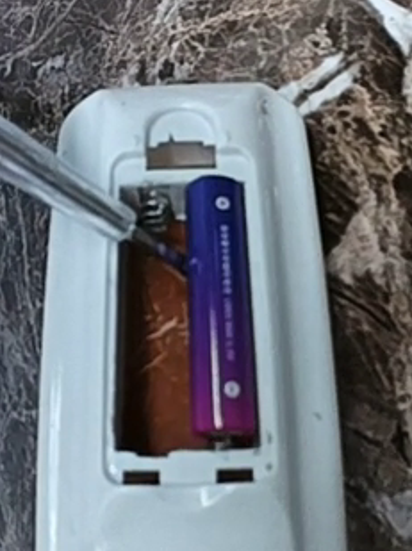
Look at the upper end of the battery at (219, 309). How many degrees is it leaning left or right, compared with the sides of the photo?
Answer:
left by 3°
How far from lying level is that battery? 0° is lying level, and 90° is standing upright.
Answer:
13°
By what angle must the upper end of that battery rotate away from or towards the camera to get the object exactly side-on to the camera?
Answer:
turn it towards the camera by 20°
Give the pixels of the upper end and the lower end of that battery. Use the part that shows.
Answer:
(211, 176) and (226, 441)
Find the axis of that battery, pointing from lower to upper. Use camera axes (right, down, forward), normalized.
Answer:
(-0.05, -0.92, 0.38)
